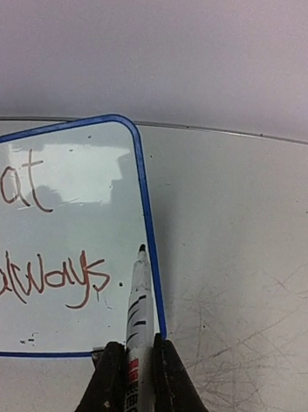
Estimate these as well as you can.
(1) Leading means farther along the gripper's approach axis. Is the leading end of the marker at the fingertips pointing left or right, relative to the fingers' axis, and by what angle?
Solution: right by 2°
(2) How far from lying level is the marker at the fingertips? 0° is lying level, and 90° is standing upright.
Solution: 25°
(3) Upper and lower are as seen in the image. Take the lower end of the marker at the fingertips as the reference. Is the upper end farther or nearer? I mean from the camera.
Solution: farther
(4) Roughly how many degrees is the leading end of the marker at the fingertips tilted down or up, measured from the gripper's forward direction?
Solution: down by 6°
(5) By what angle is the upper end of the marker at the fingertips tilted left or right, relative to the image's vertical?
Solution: right by 2°
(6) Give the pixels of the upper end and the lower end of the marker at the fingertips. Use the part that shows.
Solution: [142, 244] and [137, 411]
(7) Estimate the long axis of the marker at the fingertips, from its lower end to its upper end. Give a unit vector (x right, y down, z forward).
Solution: (-0.02, -0.36, 0.93)
